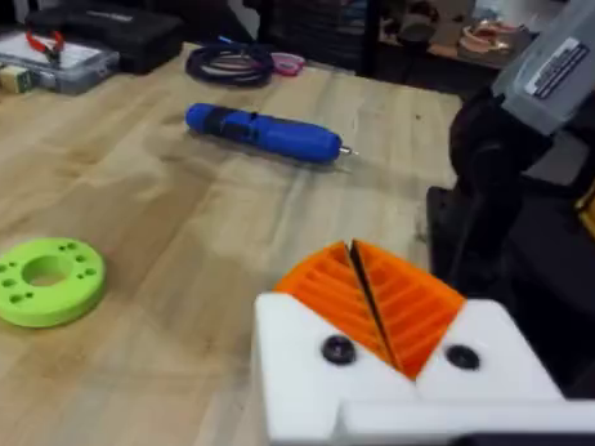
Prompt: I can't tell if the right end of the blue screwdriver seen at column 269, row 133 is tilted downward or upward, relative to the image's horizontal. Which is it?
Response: Down

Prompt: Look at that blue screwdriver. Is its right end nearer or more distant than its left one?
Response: Nearer

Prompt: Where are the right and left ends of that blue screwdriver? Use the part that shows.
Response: column 351, row 154 and column 186, row 112

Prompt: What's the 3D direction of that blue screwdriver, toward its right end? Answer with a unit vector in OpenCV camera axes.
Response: [0.95, 0.29, -0.13]

